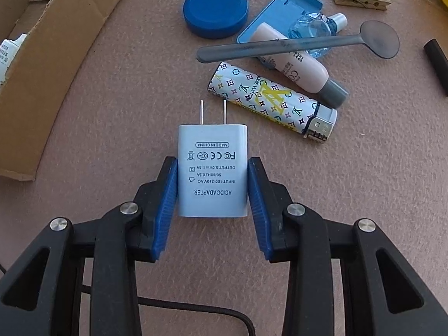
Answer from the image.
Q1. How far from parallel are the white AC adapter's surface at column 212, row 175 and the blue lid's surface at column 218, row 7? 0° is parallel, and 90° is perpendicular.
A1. 8 deg

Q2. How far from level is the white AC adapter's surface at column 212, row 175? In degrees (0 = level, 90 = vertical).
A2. 9 deg

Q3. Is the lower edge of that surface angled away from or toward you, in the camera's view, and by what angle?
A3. 4 deg away from me

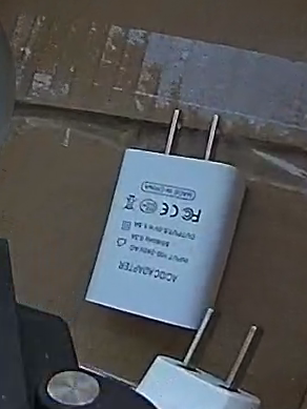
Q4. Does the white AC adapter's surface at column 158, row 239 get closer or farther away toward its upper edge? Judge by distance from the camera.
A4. Farther away

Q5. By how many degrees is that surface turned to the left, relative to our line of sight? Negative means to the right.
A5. 17

